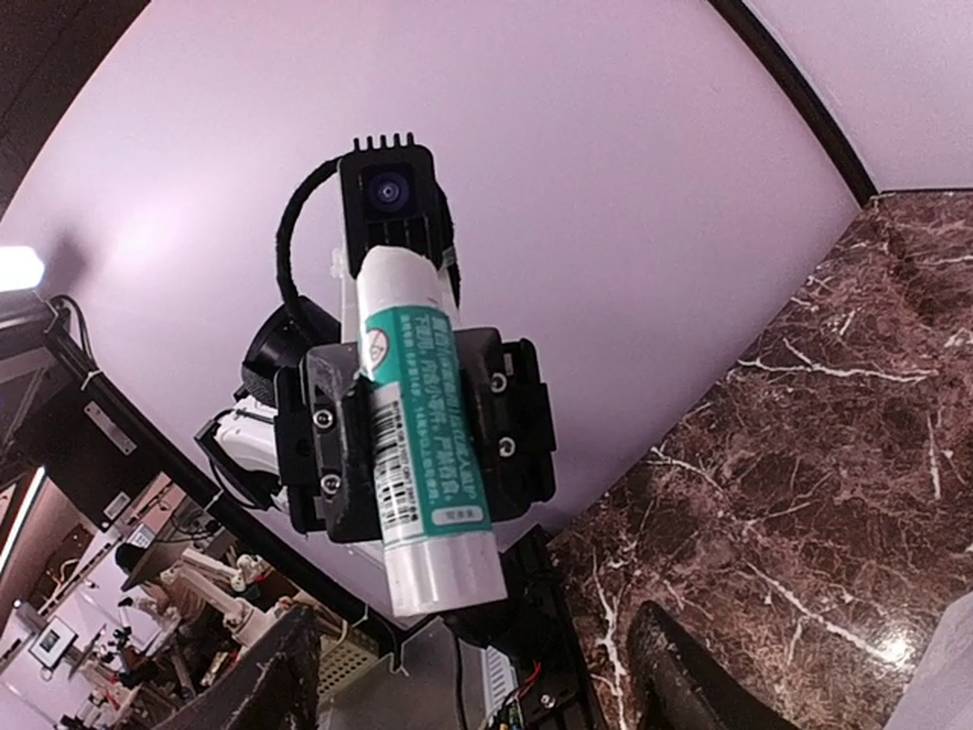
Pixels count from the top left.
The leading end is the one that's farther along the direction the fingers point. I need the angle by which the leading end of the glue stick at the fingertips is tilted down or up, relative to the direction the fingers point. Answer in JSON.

{"direction": "up", "degrees": 43}

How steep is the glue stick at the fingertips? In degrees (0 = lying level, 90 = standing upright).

41 deg

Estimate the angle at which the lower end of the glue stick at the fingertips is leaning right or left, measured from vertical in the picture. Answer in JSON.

{"direction": "right", "degrees": 8}

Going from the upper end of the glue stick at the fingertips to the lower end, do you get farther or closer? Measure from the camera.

closer

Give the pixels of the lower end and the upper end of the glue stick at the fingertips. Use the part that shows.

(447,610) and (397,244)

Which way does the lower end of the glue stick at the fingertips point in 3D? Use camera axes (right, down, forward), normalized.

[0.17, 0.91, -0.37]

